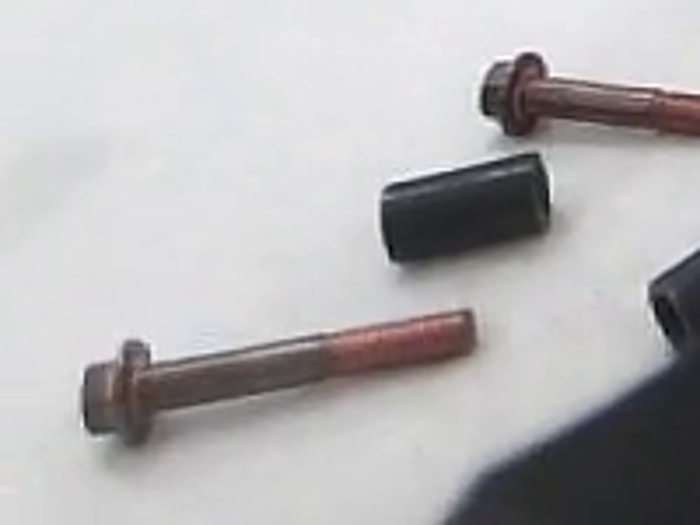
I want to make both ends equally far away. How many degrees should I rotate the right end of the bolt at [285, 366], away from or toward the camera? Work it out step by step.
Ends: right [474, 330]; left [82, 403]
Axis, left to right (right, down, forward): [0.97, -0.11, -0.23]
Result: turn it away from the camera by 15 deg
